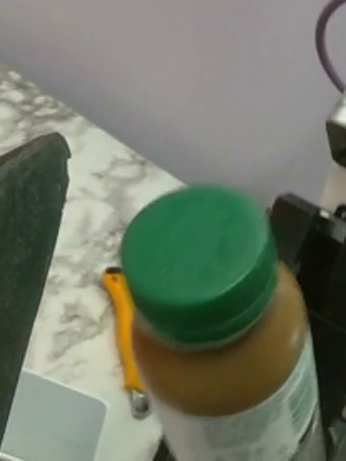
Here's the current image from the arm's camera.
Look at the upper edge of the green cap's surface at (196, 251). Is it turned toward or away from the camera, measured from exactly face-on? away
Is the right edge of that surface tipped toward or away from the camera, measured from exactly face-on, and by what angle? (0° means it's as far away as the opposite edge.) 11 deg toward
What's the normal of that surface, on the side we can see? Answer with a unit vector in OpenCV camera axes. (-0.19, -0.58, -0.79)
